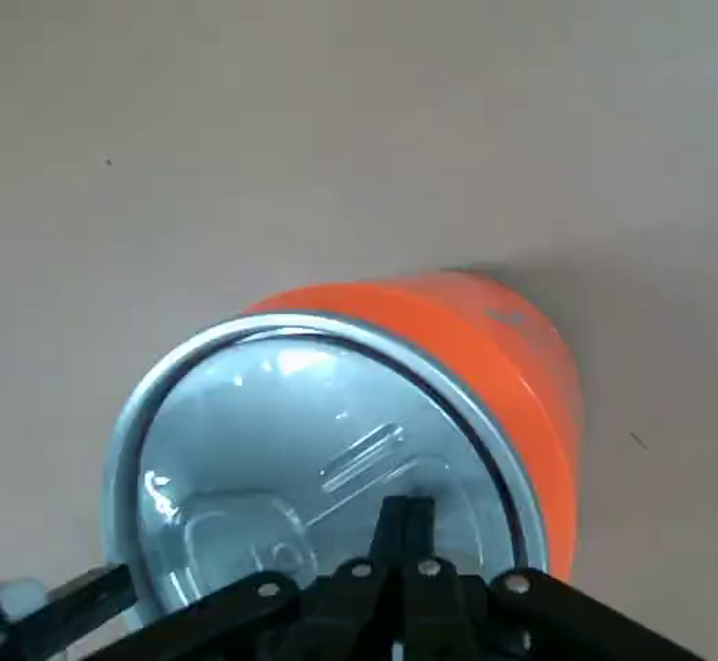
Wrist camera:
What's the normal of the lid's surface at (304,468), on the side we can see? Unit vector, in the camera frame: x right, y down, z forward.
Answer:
[-0.36, 0.08, -0.93]
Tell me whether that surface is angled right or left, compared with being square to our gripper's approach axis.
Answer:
left
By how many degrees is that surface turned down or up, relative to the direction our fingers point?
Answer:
up by 2°
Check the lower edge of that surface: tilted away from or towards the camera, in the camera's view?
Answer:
away from the camera
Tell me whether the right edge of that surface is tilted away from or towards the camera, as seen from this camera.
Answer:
towards the camera
